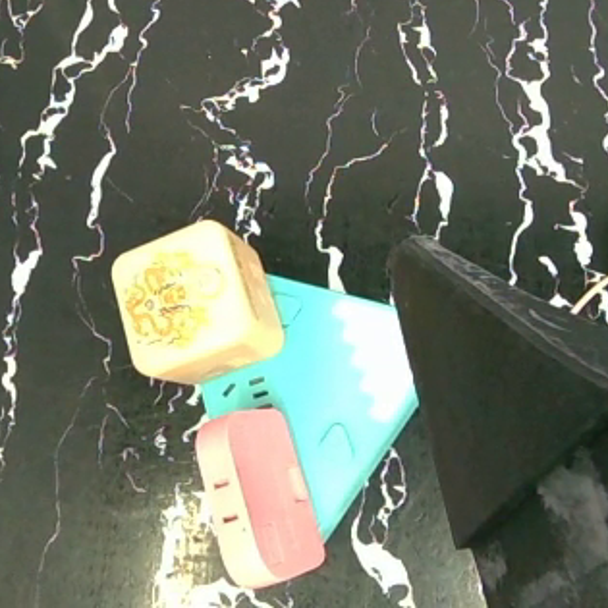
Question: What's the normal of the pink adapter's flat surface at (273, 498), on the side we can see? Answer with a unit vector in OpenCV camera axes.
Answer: [0.84, -0.38, -0.39]

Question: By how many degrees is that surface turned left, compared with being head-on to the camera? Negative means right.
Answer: -59

